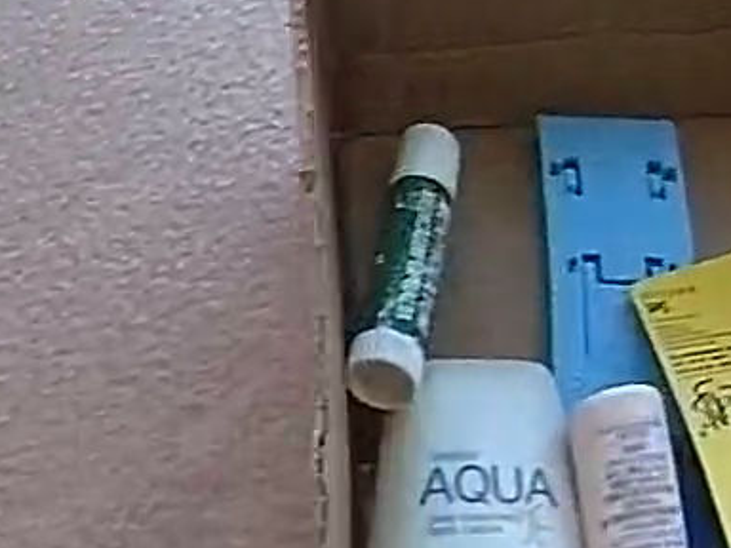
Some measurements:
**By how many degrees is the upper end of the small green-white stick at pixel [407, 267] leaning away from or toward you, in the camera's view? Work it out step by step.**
Ends: upper [434, 124]; lower [373, 408]
Axis, lower to upper (right, down, forward): x=0.20, y=-0.72, z=0.67
Result: away by 43°

